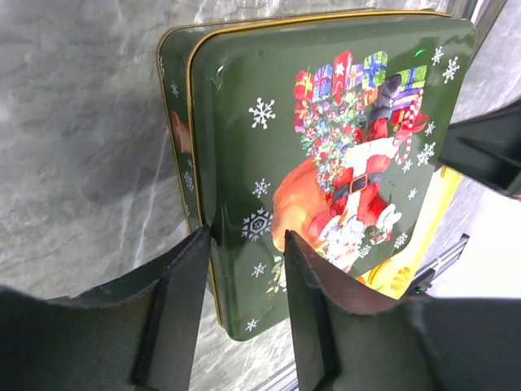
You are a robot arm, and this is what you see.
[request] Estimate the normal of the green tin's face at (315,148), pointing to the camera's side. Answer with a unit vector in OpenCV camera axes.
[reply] (0.55, 0.41, -0.72)
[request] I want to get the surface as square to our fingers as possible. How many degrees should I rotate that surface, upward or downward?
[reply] Turn it downward by 20°.
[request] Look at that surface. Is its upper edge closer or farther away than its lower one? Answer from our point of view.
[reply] Closer.
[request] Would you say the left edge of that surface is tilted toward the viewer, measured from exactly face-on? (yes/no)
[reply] Yes.
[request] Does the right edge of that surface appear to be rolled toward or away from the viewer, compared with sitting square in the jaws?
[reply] Away from the viewer.
